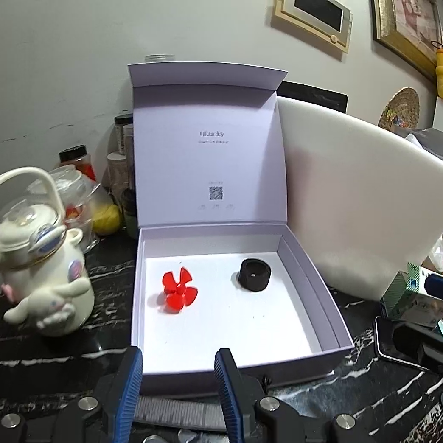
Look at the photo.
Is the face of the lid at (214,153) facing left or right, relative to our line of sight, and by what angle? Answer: Right by 10°.
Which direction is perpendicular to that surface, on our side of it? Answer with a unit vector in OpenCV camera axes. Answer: x=0.20, y=0.02, z=-0.98
